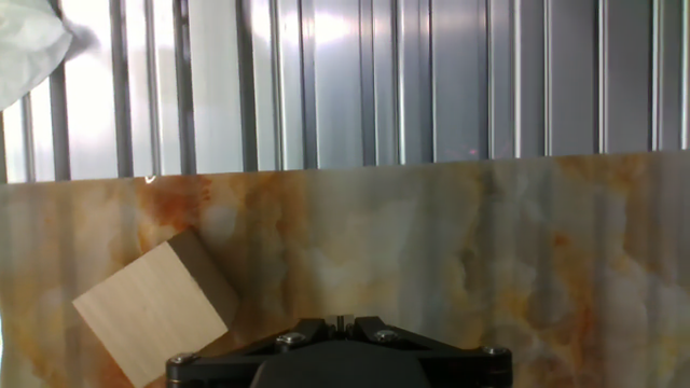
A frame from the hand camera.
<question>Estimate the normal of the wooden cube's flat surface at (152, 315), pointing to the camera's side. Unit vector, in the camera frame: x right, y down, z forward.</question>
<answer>[0.09, 0.04, -1.00]</answer>
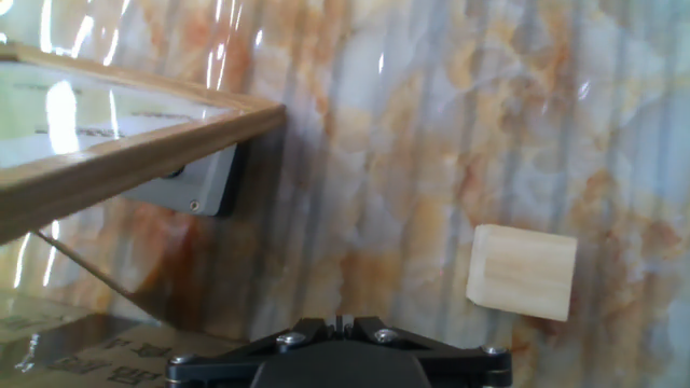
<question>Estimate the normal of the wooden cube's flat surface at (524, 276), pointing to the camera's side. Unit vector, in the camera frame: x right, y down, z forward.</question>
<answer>[-0.09, -0.08, -0.99]</answer>
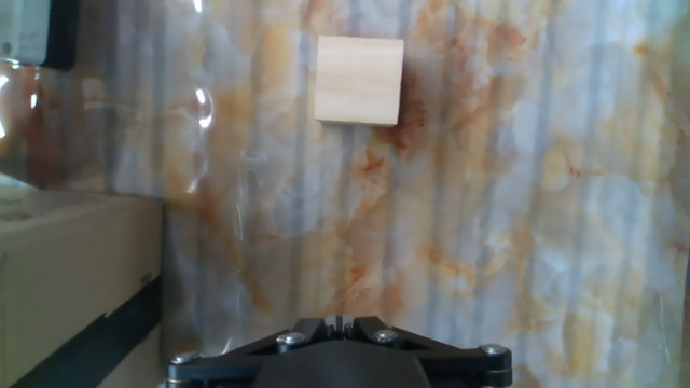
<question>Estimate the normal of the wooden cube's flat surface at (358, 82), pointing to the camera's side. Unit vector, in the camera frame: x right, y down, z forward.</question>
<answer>[-0.04, 0.11, -0.99]</answer>
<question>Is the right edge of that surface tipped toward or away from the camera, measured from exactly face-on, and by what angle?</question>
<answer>1 deg toward</answer>
